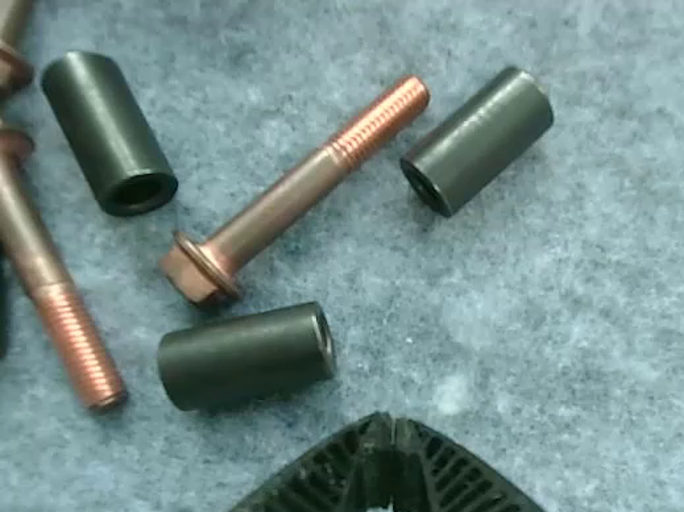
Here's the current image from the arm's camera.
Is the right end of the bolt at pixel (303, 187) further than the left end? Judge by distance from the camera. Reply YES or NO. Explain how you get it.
Ends: right (424, 84); left (179, 291)
Axis, left to right (right, down, forward): (0.74, -0.66, 0.14)
Result: YES
